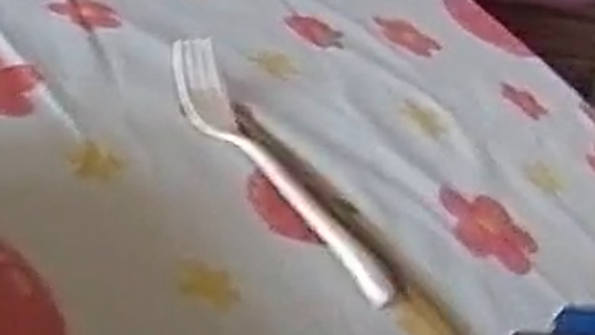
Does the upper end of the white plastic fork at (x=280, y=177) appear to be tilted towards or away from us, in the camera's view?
Away.
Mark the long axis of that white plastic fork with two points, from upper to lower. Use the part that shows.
(x=159, y=57) and (x=394, y=302)
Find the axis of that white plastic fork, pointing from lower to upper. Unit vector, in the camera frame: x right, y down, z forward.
[-0.59, -0.57, 0.57]
